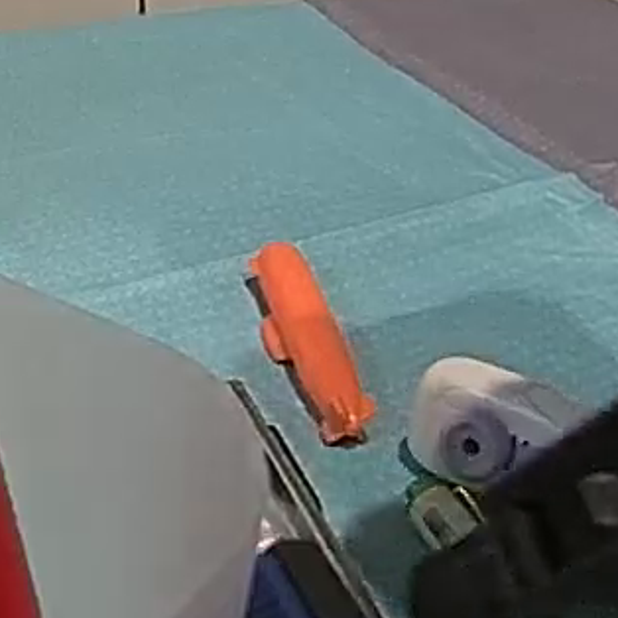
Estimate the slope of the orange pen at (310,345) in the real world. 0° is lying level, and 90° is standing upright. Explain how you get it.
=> Ends: lower (355,443); upper (264,248)
Axis, upper to lower (right, down, forward): x=0.31, y=0.61, z=-0.74
Up: x=0.12, y=-0.83, z=-0.54
Result: 4 degrees.
